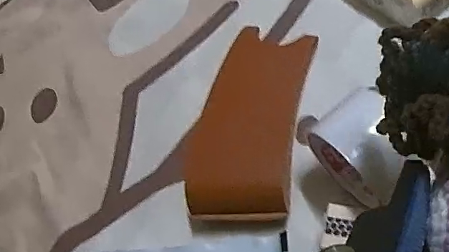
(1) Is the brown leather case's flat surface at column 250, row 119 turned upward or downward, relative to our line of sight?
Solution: up
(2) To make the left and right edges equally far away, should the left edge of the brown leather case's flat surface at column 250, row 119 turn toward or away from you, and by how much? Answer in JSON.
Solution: {"turn": "toward", "degrees": 16}
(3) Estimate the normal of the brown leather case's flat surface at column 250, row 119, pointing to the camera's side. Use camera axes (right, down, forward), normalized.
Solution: x=-0.27, y=-0.59, z=-0.76
